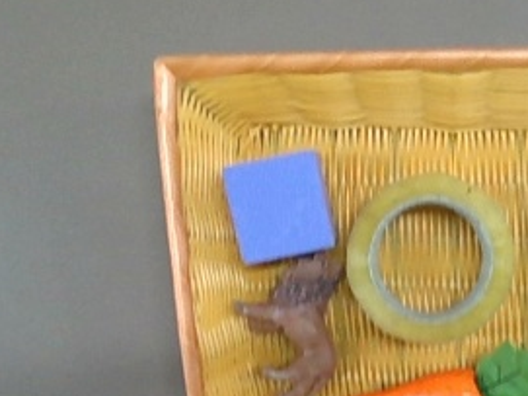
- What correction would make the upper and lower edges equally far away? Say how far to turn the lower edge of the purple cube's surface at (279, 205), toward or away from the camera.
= 0°
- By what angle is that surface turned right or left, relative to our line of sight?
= 9° left
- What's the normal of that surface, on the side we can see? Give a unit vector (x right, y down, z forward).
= x=-0.18, y=0.00, z=-0.98
